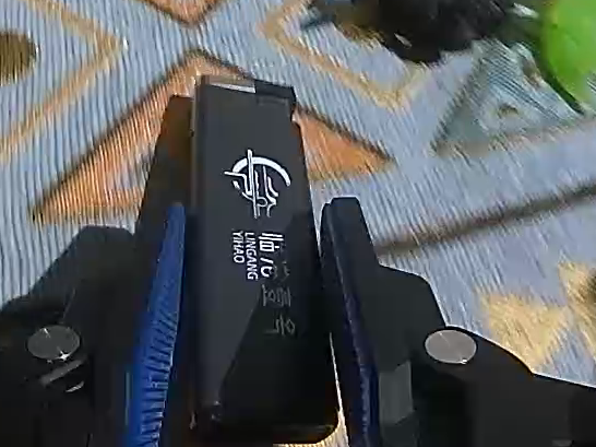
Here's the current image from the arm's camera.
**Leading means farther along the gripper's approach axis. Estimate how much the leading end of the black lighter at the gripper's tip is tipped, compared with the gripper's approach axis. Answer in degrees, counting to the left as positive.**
2

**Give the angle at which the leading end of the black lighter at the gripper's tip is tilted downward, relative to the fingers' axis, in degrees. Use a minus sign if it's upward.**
-30

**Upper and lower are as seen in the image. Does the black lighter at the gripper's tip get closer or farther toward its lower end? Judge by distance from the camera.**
closer

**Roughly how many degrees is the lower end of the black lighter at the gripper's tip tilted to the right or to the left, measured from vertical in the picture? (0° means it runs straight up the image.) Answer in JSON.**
{"direction": "right", "degrees": 2}

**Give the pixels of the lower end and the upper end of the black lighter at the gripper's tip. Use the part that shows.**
x=264, y=444 and x=248, y=77

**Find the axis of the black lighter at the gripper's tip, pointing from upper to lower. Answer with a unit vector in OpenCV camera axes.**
x=0.07, y=0.87, z=-0.48

